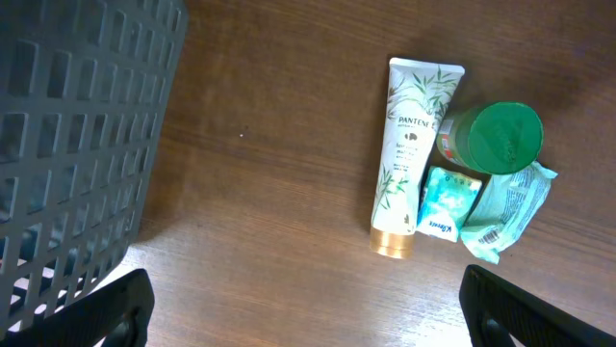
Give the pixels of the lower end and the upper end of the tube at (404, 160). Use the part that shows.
(387, 255) and (422, 60)

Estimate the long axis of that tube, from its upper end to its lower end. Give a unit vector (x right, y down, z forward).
x=-0.17, y=0.98, z=0.05

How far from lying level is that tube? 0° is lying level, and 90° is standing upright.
6°.

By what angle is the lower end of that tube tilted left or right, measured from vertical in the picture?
10° left.

